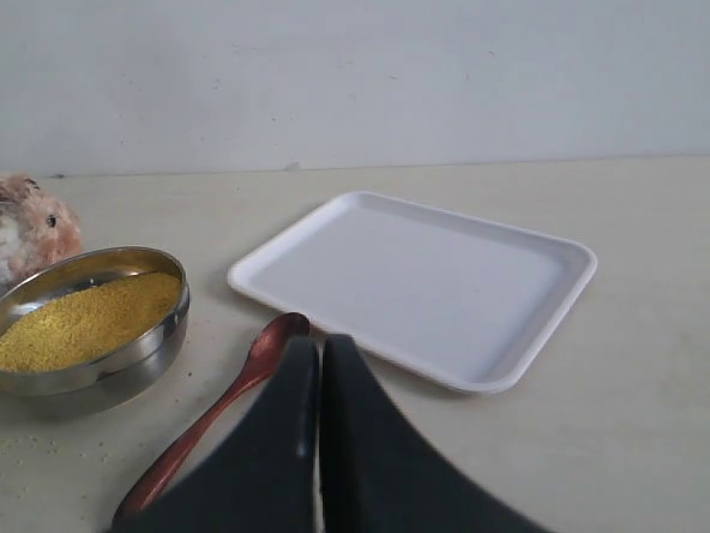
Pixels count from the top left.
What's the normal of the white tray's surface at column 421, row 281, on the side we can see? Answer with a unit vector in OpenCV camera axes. (-0.10, -0.84, -0.54)
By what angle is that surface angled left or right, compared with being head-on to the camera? 4 degrees left
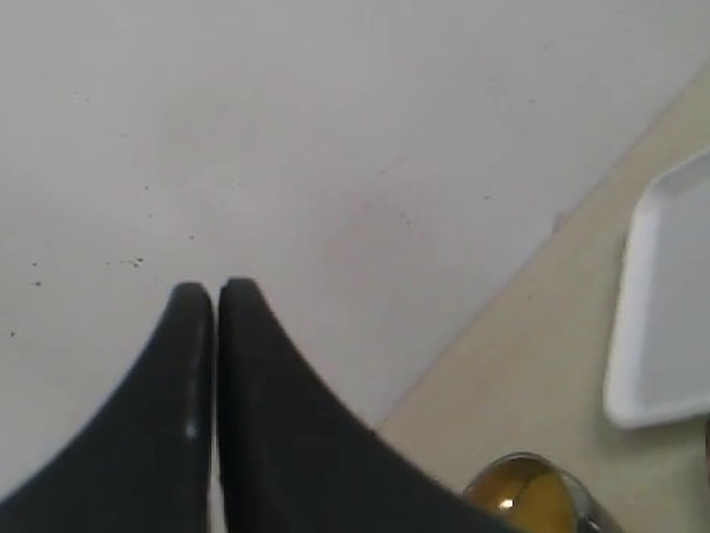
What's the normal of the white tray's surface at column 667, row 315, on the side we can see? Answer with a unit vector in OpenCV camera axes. (-0.84, -0.50, -0.22)
